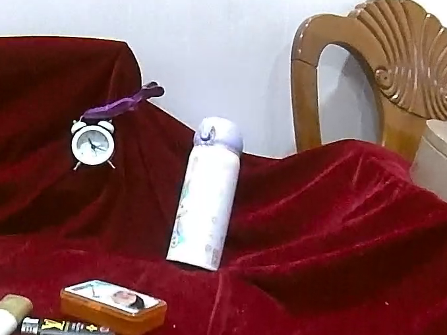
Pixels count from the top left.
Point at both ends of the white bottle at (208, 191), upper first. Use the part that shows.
(224, 118) and (189, 265)
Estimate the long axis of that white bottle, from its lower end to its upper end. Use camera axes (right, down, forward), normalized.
x=0.23, y=-0.92, z=0.30
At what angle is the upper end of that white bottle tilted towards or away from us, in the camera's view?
away from us by 15°
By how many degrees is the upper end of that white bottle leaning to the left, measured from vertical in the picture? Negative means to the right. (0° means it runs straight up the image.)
-13
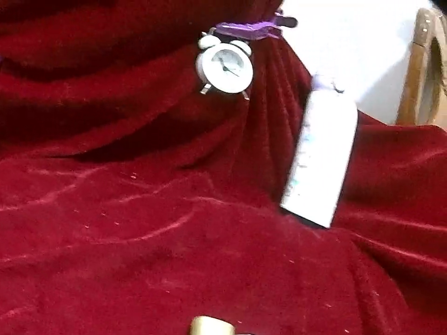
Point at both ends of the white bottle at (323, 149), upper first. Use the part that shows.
(336, 80) and (304, 218)
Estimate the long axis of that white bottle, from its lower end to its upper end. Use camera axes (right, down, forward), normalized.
x=0.29, y=-0.96, z=0.04
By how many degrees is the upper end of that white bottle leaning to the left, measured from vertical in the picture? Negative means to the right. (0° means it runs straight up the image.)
-13
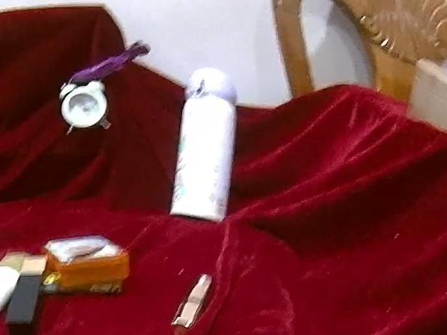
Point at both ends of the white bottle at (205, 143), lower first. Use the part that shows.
(197, 219) and (209, 68)
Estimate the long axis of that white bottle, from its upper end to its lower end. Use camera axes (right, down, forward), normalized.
x=-0.13, y=0.96, z=-0.25
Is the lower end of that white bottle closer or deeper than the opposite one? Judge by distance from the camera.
closer
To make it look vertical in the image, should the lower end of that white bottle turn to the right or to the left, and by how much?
turn it to the right by 5°
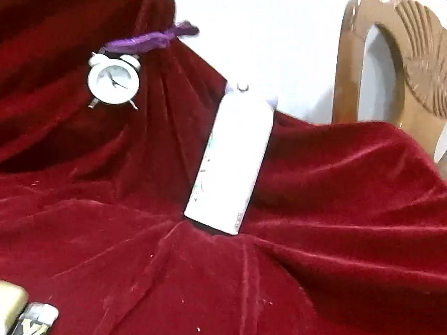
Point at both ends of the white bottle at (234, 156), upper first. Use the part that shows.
(252, 85) and (212, 228)
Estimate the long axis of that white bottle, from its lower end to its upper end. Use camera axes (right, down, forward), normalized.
x=0.30, y=-0.94, z=0.16
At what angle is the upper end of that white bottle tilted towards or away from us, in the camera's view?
away from us by 12°
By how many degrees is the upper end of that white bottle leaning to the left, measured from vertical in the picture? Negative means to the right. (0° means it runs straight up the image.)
-16
